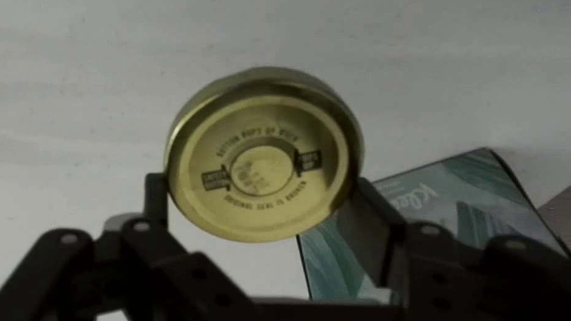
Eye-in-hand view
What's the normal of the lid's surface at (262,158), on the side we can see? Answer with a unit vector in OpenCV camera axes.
[0.23, 0.53, -0.82]
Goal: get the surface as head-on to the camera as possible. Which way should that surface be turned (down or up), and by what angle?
turn it 32 deg up
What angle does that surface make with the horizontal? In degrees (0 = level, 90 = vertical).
13 deg
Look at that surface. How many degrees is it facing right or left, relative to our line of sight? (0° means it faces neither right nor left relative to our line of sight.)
13 deg right
